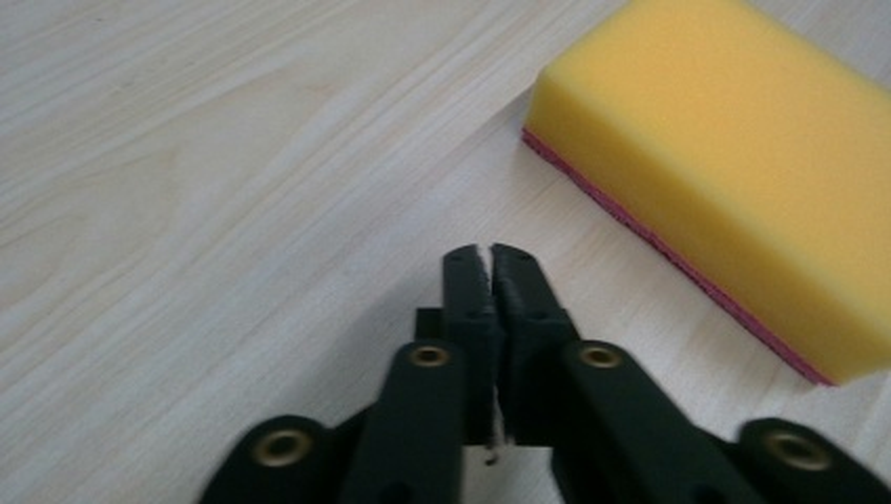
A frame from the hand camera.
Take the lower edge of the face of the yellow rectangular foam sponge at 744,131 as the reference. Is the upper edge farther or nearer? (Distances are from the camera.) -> Farther.
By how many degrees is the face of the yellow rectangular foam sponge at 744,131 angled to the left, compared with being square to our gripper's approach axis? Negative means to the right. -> -4
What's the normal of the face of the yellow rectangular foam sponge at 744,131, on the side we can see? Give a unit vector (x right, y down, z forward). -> [0.05, -0.38, -0.92]
